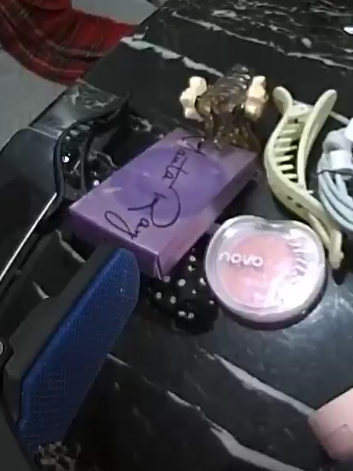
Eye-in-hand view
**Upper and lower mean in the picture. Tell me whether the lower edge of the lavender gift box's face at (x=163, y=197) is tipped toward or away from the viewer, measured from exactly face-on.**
toward the viewer

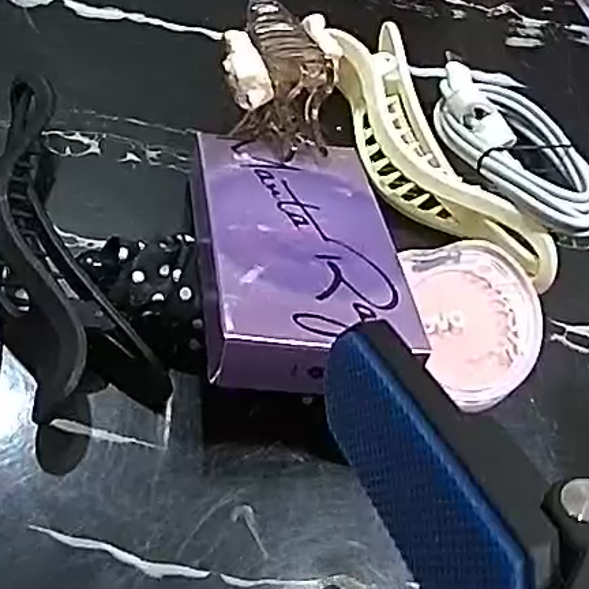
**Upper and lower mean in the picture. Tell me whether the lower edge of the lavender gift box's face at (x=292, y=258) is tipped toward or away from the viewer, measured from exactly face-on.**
toward the viewer

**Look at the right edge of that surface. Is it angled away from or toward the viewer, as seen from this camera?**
away from the viewer

